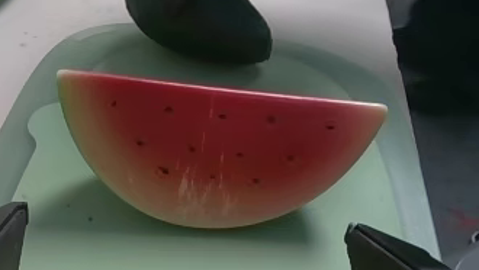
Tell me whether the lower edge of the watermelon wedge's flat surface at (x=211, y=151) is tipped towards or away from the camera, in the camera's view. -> Away
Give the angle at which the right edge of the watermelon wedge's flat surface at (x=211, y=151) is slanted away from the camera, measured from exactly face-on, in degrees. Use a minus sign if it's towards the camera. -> 4
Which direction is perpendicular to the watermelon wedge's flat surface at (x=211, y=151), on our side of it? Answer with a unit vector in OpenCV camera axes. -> (0.11, 0.33, -0.94)
